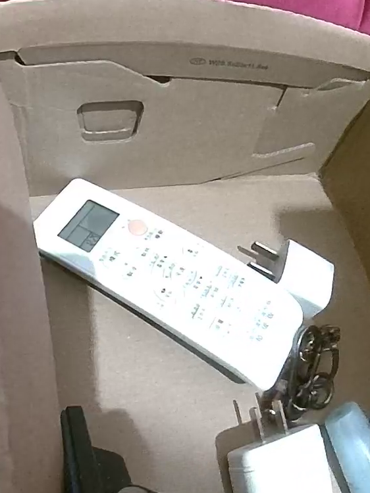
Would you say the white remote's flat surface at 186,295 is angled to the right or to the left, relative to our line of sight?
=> Right
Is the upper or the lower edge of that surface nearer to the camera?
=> Lower
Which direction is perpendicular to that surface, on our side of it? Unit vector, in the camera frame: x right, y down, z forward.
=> [0.17, -0.52, -0.83]
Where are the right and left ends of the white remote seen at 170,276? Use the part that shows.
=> 291,357 and 44,203
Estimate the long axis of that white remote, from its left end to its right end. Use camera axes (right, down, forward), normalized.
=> [0.86, 0.49, -0.15]
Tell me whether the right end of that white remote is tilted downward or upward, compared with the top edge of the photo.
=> Down
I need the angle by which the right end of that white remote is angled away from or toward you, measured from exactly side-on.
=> 9° toward
